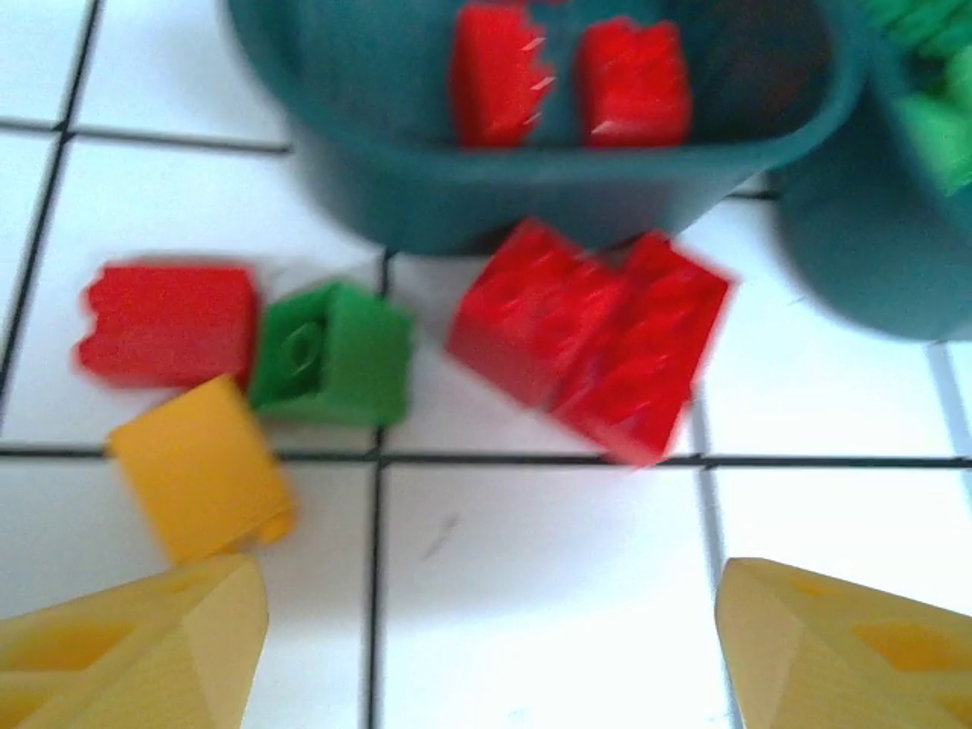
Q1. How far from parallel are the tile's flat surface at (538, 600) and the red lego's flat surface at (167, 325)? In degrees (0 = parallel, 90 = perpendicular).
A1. 3 degrees.

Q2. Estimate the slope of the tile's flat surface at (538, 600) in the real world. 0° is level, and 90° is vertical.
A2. 0 degrees.

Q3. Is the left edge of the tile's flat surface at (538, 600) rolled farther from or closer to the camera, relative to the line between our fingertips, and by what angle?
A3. 10 degrees closer.

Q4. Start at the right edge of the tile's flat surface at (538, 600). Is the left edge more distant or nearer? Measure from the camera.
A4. Nearer.

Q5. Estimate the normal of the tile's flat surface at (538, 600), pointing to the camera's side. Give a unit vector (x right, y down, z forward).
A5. [0.18, -0.33, -0.93]

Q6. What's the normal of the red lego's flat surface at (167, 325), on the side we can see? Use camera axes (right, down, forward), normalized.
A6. [0.16, -0.28, -0.95]

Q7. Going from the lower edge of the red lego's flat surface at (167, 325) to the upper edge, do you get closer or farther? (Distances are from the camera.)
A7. Farther.

